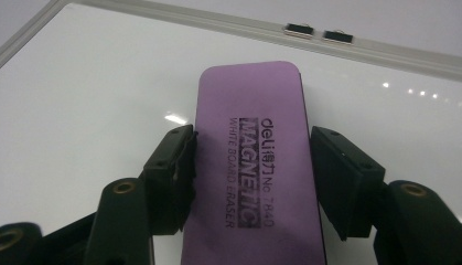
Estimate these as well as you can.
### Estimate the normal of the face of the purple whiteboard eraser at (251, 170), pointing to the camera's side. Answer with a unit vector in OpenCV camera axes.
(-0.13, -0.40, -0.91)

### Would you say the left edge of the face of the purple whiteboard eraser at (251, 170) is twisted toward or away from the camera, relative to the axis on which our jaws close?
Away.

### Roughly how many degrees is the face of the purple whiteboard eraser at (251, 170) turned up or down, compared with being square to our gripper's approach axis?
42 degrees up.

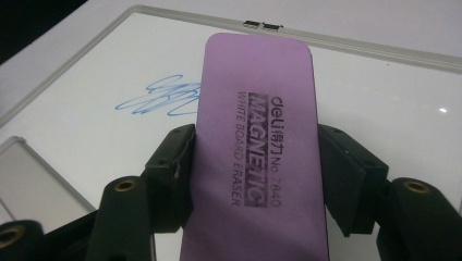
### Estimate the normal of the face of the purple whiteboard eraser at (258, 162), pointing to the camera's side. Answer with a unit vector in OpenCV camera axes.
(0.00, -0.35, -0.94)

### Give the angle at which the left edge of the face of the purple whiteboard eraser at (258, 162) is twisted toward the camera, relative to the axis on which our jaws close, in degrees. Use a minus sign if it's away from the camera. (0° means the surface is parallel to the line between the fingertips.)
-1

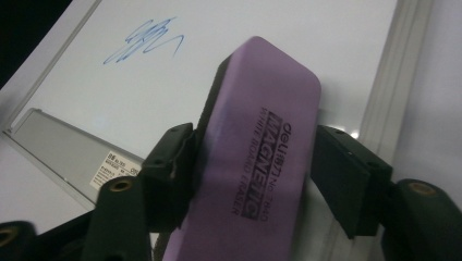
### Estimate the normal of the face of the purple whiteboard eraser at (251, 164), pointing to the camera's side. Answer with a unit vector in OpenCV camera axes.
(0.36, -0.17, -0.92)

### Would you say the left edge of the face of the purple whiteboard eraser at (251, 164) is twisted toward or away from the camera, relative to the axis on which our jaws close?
Toward.

